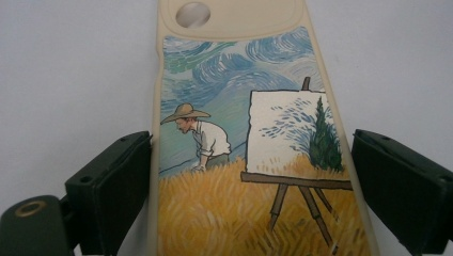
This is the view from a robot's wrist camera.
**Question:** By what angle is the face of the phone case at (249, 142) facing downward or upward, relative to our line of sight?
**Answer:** 22° up

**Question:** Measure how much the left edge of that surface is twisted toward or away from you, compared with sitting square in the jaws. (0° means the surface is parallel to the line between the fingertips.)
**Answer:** 2° away

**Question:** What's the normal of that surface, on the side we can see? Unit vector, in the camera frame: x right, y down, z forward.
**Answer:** x=-0.05, y=-0.44, z=-0.90

